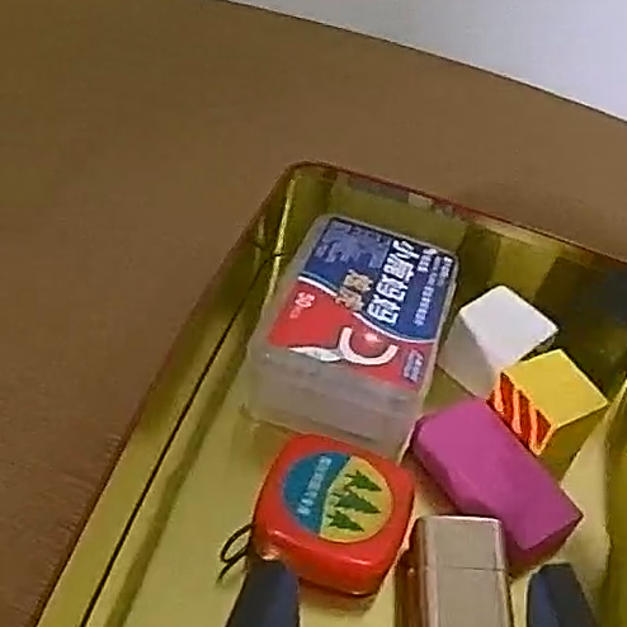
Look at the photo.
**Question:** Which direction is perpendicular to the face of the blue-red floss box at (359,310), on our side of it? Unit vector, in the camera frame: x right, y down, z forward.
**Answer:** x=0.17, y=-0.73, z=-0.67

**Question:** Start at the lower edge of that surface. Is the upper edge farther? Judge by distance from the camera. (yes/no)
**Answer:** Yes.

